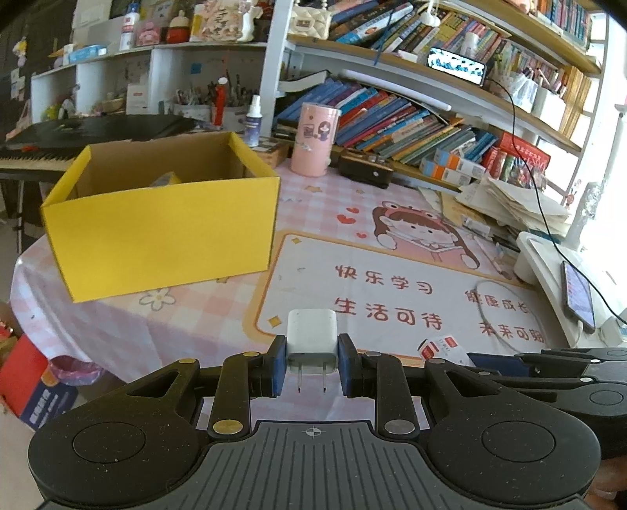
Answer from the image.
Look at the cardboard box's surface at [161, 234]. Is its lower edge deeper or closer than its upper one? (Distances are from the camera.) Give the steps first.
Normal (right, down, forward): (0.45, 0.59, -0.67)
Result: deeper
